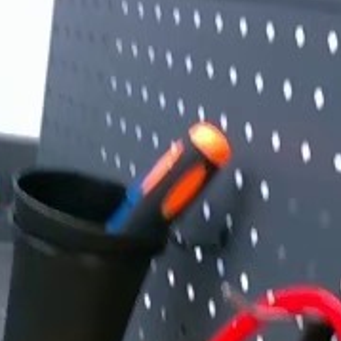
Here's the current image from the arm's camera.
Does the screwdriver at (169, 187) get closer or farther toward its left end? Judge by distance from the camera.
farther
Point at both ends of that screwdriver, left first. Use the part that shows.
(116, 238) and (224, 134)
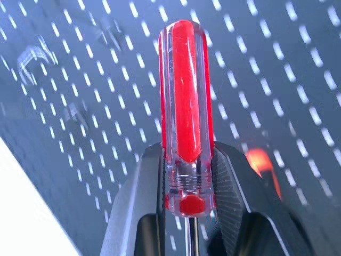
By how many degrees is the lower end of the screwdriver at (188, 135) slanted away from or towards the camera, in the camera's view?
1 deg towards the camera
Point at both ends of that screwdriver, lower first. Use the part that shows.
(192, 255) and (183, 20)
